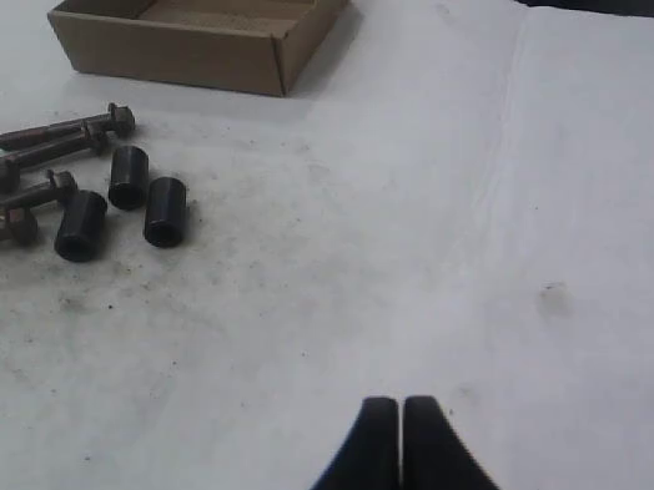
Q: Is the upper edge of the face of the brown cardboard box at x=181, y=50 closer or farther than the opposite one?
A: closer
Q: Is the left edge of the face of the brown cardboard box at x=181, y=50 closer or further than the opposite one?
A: further
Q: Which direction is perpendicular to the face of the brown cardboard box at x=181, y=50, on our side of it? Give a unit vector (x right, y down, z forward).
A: (-0.30, 0.72, -0.63)
